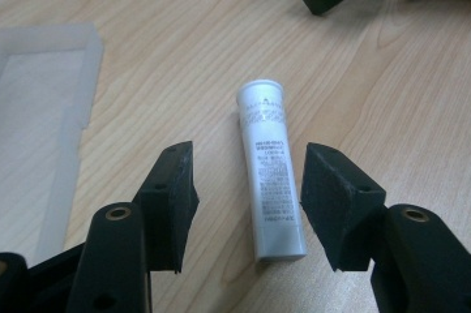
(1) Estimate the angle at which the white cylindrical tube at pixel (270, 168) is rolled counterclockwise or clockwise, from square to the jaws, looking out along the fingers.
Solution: counterclockwise by 4 degrees
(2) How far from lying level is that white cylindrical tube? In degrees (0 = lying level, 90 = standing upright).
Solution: 3 degrees
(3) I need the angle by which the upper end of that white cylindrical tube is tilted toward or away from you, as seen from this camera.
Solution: away from me by 26 degrees
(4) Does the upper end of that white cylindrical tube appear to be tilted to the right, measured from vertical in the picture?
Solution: nope
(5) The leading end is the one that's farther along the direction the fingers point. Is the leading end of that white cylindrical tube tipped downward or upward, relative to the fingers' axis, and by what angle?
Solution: upward by 46 degrees
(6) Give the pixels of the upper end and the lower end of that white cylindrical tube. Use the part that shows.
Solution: (258, 80) and (283, 259)
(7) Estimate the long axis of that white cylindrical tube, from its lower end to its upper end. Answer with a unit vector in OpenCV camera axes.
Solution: x=-0.07, y=-0.89, z=0.45
